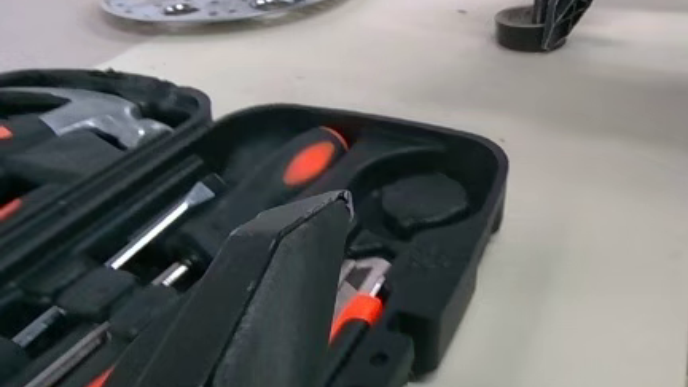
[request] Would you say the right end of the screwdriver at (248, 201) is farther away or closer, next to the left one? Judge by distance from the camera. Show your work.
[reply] Ends: right (338, 133); left (147, 278)
Axis, left to right (right, down, forward): [0.57, -0.52, 0.63]
Result: Farther away.
